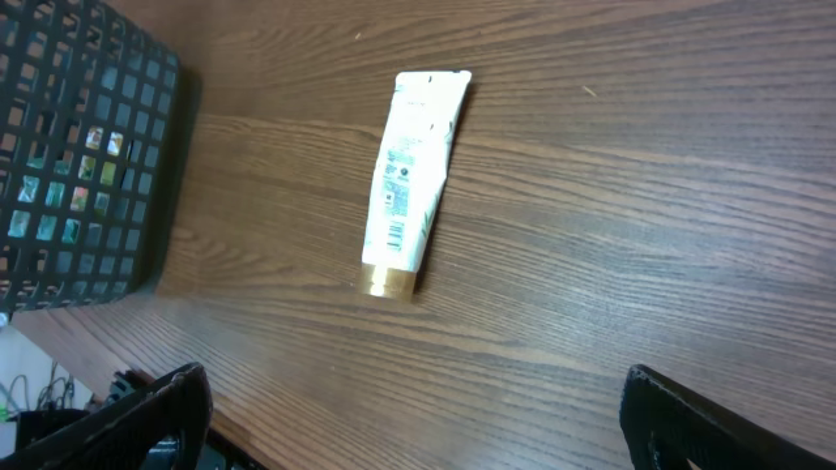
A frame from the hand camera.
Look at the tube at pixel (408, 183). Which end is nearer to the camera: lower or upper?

Lower.

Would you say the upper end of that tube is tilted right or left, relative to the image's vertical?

Right.

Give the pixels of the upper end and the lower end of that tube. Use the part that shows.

(434, 62) and (383, 298)

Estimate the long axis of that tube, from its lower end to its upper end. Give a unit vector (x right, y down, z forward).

x=0.20, y=-0.97, z=0.15

